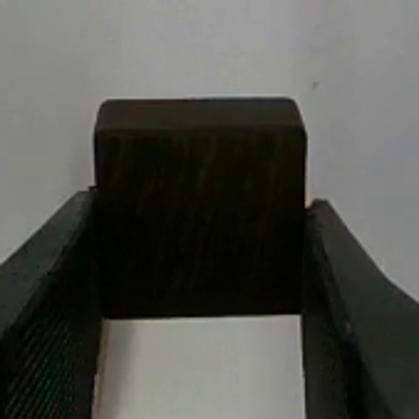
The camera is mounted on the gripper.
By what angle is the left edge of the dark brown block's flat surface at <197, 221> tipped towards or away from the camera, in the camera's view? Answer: 1 degree towards the camera
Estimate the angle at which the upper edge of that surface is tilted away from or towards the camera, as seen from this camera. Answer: 20 degrees towards the camera
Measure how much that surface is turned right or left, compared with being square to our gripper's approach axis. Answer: 5 degrees right
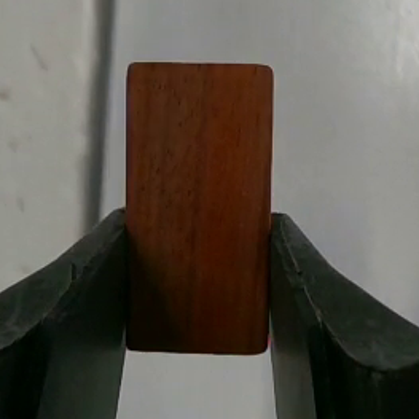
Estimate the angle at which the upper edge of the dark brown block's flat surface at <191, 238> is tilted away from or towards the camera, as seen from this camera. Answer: 11 degrees towards the camera
